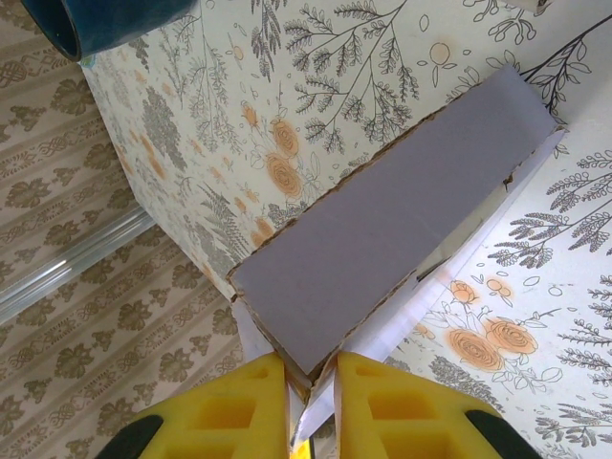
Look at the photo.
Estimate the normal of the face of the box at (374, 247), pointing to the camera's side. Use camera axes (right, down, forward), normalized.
x=0.18, y=-0.37, z=-0.91
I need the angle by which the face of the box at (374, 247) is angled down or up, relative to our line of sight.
Up by 20°.
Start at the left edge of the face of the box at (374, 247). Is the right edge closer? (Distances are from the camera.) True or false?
False.
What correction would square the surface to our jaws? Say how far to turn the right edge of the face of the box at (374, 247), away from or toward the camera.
Turn it toward the camera by 11°.
